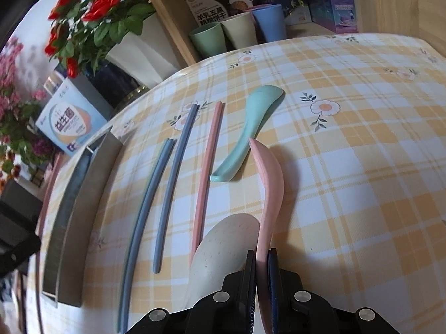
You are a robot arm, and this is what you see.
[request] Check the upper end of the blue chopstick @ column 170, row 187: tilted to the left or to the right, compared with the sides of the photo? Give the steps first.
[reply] Ends: upper column 196, row 104; lower column 156, row 273
Result: right
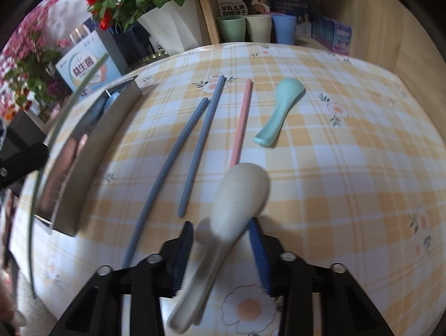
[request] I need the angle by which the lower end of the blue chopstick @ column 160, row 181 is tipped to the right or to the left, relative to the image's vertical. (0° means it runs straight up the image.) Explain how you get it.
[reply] Ends: lower column 124, row 268; upper column 207, row 98
Result: 26 degrees left
